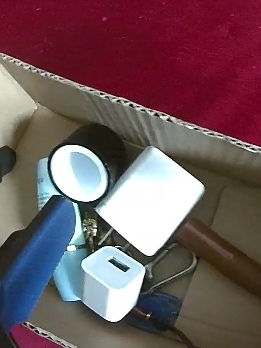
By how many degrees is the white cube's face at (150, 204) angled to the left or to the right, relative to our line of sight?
to the left by 1 degree
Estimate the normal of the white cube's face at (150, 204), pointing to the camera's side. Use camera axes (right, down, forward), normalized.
(-0.09, -0.05, -0.99)
